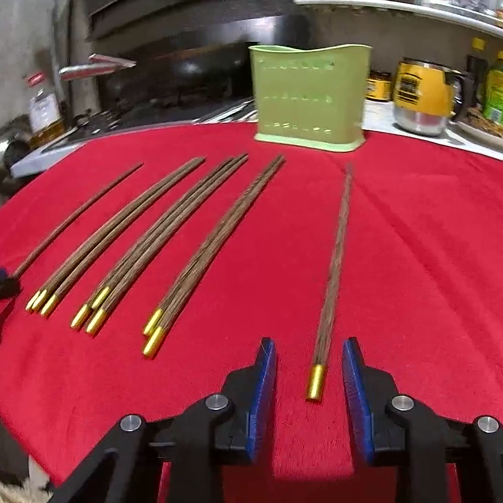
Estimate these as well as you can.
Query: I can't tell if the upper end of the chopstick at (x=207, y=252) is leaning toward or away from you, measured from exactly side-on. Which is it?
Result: away
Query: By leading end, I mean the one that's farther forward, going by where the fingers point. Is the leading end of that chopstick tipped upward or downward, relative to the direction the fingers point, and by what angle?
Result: 29 degrees up
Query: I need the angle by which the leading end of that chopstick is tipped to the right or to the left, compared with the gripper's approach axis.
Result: 14 degrees right
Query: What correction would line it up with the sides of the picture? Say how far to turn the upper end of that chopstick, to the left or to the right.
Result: turn it 35 degrees left
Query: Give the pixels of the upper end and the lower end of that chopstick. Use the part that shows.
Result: (x=282, y=156) and (x=143, y=355)
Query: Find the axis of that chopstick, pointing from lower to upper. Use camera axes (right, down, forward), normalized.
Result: [0.35, -0.62, 0.70]
